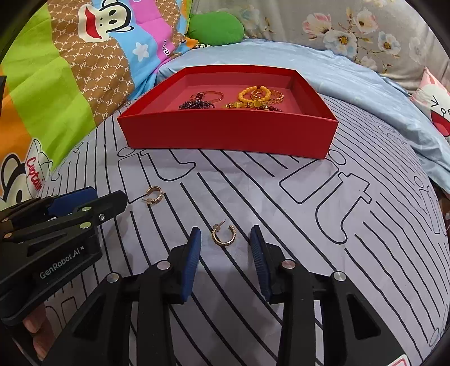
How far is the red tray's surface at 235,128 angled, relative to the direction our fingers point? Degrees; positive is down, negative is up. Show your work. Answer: Normal (right, down, forward): (-0.15, 0.78, -0.61)
Fingers: (0.00, -0.22, 0.98)
Result: 39
